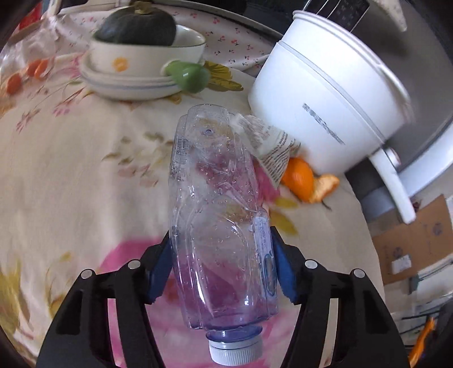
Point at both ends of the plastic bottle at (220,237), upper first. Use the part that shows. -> (202,104) and (241,364)
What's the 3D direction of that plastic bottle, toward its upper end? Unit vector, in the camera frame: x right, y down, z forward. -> (-0.16, -0.89, 0.43)
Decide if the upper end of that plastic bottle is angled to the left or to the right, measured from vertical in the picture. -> left
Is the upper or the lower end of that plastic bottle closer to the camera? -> lower
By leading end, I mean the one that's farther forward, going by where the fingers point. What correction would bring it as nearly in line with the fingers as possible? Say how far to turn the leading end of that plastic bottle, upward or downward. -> turn it down by 50°
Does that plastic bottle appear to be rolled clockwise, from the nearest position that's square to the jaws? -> nope
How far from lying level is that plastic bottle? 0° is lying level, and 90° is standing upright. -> 2°
